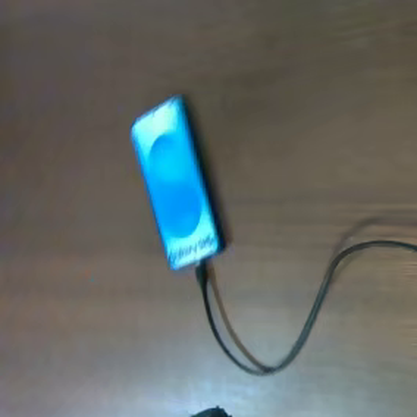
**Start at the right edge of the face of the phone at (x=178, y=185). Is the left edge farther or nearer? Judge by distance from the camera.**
Farther

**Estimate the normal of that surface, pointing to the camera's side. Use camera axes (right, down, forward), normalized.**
(-0.75, 0.00, -0.66)

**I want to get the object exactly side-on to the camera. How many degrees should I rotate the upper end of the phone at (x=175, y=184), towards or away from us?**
Turn it towards us by 17 deg

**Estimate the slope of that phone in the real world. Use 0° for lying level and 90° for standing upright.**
0 deg

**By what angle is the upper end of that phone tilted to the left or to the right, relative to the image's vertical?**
Left by 15 deg

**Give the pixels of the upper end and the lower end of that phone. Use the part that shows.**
(x=152, y=97) and (x=196, y=265)

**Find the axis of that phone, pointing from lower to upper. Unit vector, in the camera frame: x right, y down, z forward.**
(-0.21, -0.95, 0.23)

